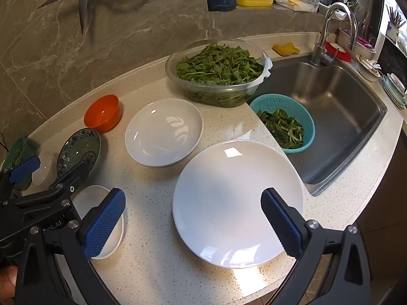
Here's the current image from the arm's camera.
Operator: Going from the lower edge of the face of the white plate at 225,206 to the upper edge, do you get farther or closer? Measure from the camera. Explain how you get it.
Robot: Normal (right, down, forward): [-0.09, -0.47, -0.88]
Result: Farther
